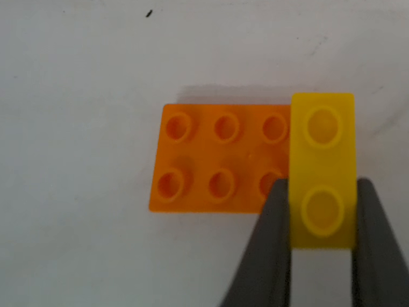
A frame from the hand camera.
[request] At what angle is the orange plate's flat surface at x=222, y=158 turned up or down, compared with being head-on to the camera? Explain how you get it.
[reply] Normal (right, down, forward): (-0.30, 0.08, -0.95)
Result: down by 6 degrees
